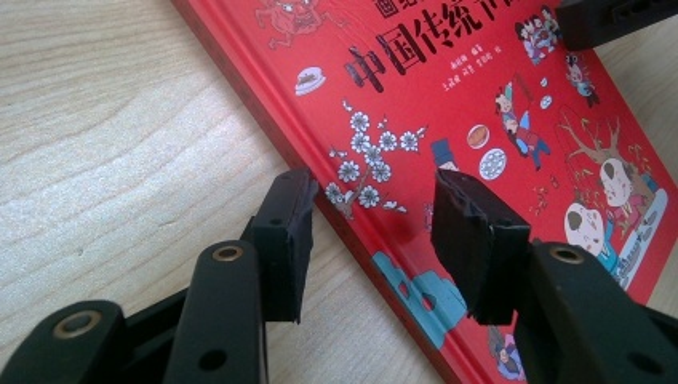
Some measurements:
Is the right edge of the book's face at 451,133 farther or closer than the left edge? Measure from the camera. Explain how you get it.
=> Normal (right, down, forward): (0.39, -0.18, -0.90)
Result: Farther.
